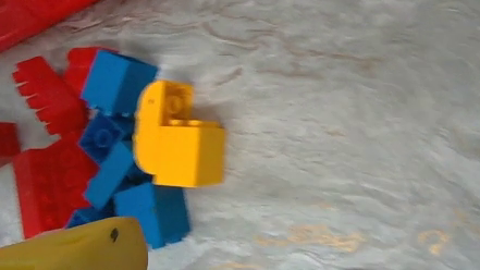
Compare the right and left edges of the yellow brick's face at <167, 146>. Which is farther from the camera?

left

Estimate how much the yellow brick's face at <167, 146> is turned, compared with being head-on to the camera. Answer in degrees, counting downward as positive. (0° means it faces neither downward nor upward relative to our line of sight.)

-2

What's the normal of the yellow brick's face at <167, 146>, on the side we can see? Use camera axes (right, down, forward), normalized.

x=-0.54, y=-0.03, z=-0.84

